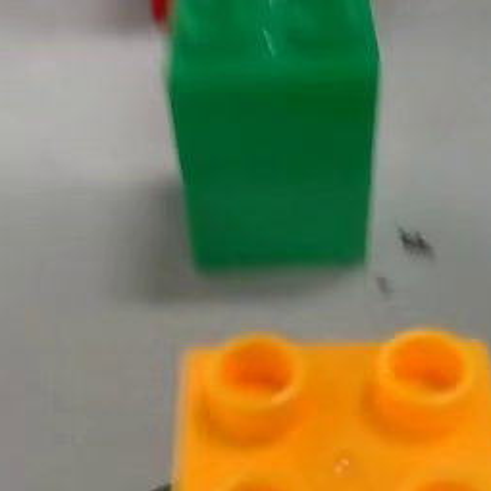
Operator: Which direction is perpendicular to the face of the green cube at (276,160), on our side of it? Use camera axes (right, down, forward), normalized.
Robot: x=0.00, y=0.64, z=-0.77
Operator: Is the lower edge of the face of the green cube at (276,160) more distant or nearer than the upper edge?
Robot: more distant
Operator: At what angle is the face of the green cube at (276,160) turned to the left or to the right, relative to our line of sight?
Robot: right by 2°
